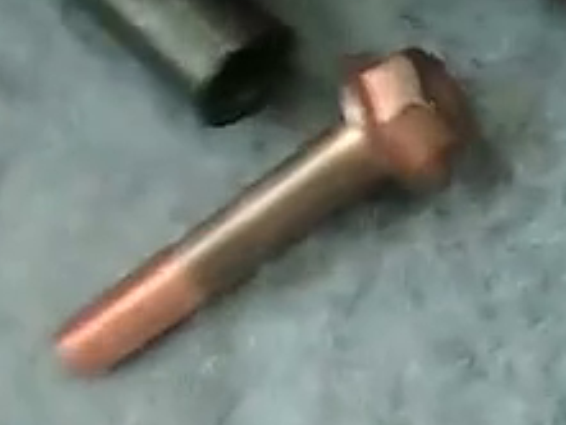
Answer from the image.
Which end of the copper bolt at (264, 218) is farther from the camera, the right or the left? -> Left.
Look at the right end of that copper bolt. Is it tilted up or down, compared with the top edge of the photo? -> Up.
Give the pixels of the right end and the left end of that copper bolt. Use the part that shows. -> (452, 79) and (65, 365)
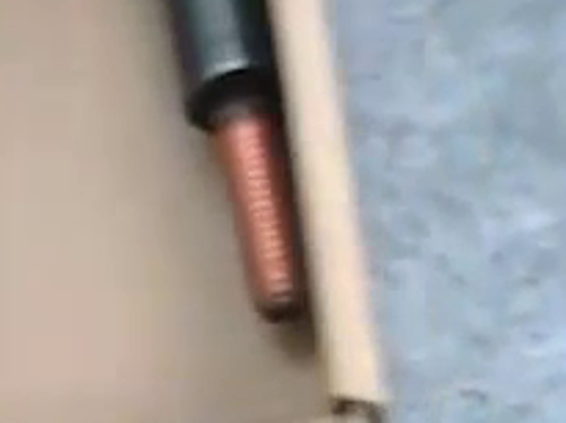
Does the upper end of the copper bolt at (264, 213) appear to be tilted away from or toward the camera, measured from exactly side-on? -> Away.
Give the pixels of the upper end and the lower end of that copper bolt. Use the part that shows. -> (242, 101) and (285, 319)
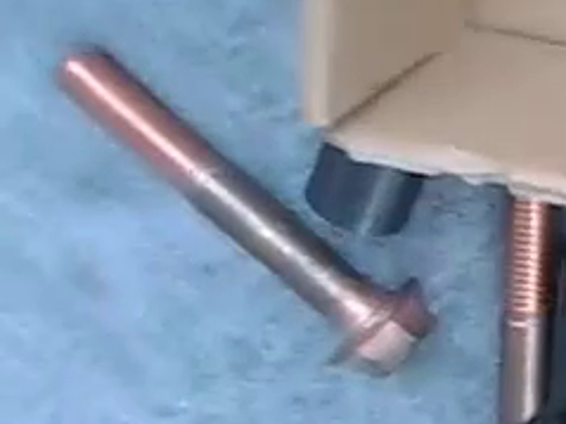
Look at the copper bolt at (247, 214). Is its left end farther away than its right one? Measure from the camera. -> Yes.
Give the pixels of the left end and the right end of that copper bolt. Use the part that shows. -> (67, 58) and (409, 352)
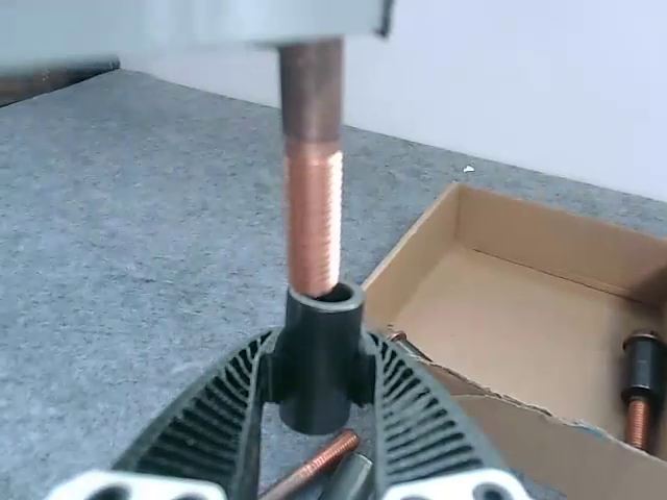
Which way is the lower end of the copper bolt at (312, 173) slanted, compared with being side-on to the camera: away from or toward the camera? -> Away.
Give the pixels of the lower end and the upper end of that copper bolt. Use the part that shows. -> (314, 296) and (309, 38)
